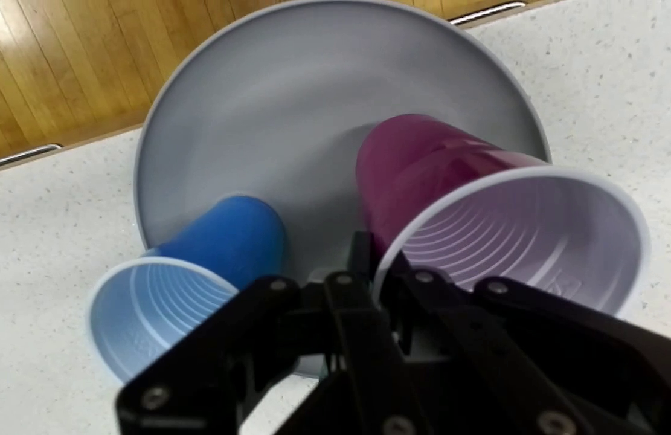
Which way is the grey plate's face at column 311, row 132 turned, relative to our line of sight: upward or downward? Down.
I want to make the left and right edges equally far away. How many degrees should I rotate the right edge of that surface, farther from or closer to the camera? Turn it 6 deg farther from the camera.
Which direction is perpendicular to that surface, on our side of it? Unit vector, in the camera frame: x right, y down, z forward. [-0.05, 0.43, -0.90]
